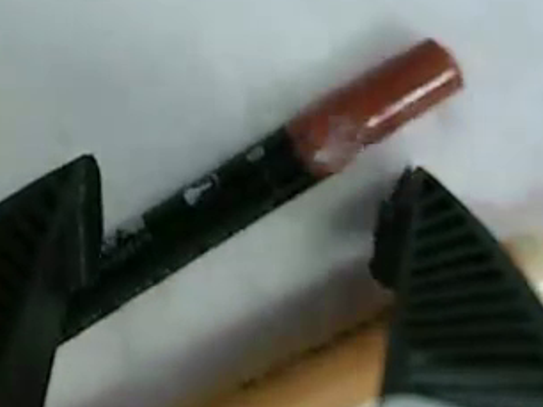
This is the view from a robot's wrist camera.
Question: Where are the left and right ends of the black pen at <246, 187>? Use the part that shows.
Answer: <47, 320> and <449, 52>

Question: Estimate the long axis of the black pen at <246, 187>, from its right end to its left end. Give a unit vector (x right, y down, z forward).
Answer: x=-0.83, y=0.55, z=0.10

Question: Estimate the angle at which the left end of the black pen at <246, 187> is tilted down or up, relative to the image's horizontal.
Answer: 34° down

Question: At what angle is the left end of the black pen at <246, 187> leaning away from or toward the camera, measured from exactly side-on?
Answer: 7° away from the camera

